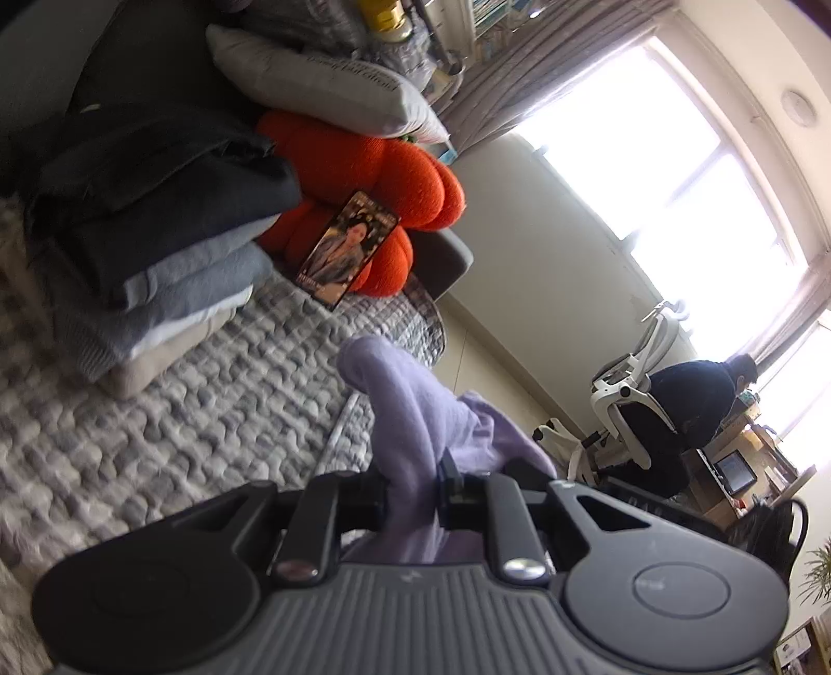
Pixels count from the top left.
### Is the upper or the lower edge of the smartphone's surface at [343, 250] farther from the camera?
lower

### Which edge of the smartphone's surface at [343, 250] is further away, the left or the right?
right

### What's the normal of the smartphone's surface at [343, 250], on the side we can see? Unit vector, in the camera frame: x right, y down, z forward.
x=0.32, y=0.43, z=-0.84

